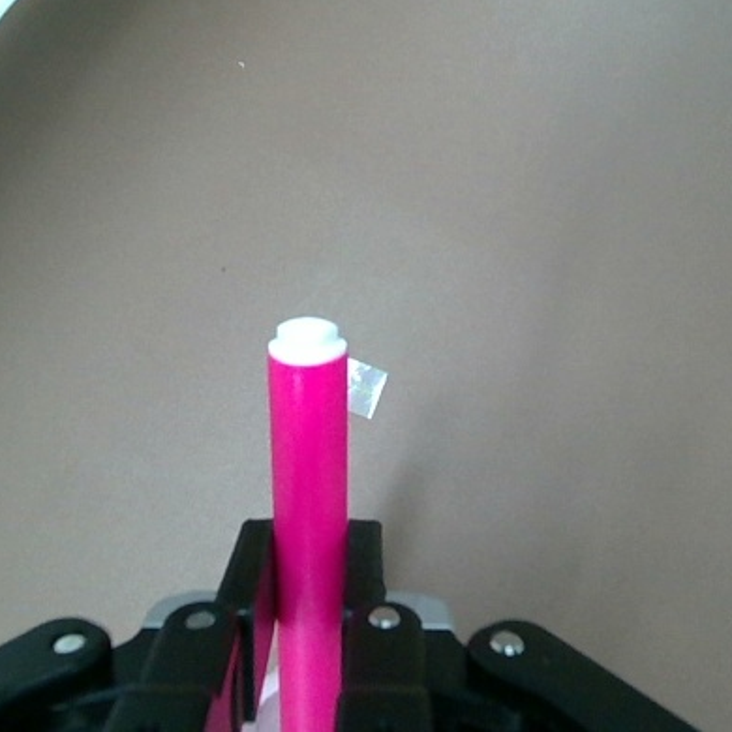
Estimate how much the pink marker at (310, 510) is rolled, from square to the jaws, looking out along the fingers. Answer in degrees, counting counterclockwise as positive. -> -3
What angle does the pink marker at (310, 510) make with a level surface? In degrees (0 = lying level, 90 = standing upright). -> 34°
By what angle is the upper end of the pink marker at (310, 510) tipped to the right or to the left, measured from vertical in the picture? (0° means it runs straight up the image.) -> 0°
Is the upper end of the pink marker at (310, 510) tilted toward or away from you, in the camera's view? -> Toward
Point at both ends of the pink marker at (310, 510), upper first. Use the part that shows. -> (312, 318) and (308, 731)
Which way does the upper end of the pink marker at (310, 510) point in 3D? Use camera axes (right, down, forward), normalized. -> [0.03, -0.93, -0.37]
